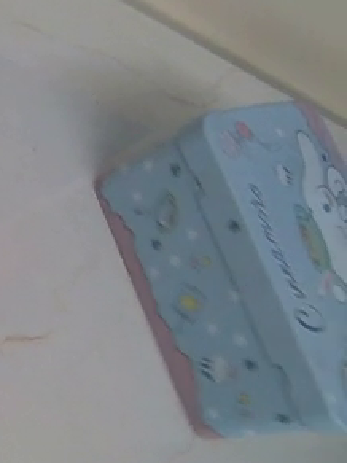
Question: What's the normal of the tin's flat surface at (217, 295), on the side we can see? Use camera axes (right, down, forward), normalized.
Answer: (-0.57, 0.16, -0.80)

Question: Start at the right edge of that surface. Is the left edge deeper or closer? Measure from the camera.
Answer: deeper

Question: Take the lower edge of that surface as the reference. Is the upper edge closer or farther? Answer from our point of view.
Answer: closer

